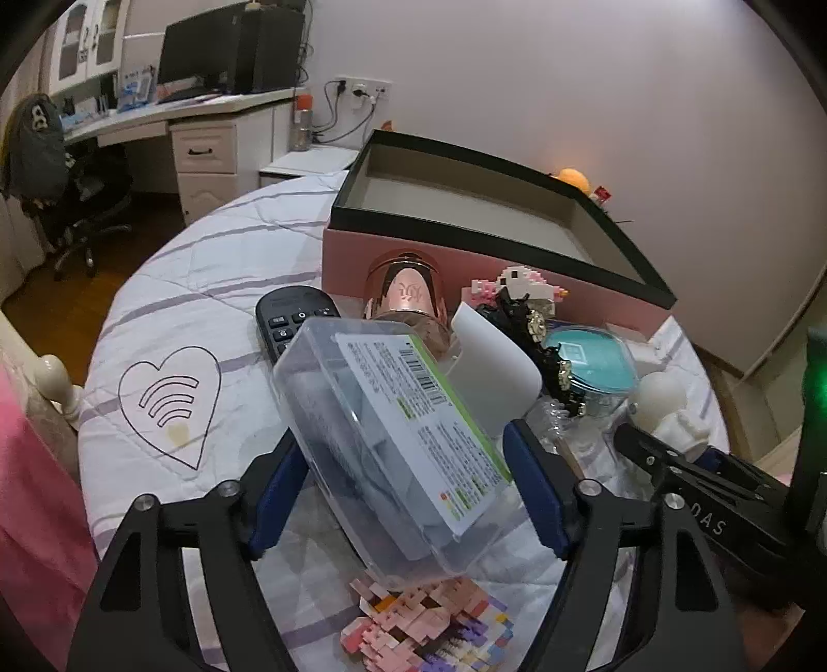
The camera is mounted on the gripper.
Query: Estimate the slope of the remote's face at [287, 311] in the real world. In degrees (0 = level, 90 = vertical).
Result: 1°
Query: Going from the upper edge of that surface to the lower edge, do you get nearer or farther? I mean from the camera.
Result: nearer
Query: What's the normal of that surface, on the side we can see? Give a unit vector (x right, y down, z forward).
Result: x=0.20, y=-0.67, z=-0.71
